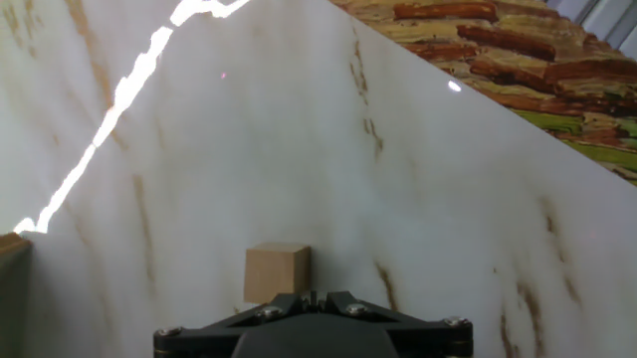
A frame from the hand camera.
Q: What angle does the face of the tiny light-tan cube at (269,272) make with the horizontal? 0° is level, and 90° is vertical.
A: 4°.
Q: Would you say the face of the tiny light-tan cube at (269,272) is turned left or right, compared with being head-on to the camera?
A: Left.
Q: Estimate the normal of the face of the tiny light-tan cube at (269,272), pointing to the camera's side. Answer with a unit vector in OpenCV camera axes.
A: [-0.26, -0.12, -0.96]
